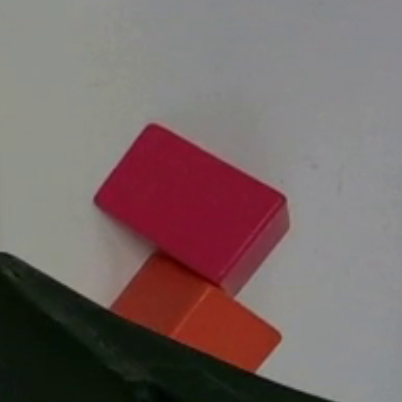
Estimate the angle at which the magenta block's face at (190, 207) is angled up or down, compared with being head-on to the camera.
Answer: up by 13 degrees
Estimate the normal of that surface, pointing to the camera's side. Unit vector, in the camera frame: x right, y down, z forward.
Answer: [-0.10, -0.22, -0.97]
